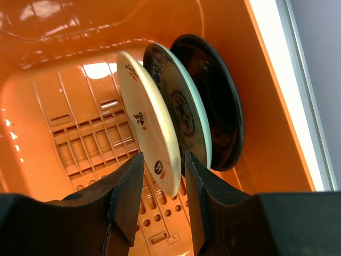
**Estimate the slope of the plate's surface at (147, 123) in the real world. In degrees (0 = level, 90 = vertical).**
85°

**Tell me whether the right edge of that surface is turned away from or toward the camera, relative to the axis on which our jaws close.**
toward

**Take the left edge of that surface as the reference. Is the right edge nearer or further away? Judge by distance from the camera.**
nearer

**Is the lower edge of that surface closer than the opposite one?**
no

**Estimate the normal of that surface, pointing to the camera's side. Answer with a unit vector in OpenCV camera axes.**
x=-0.89, y=0.31, z=-0.34

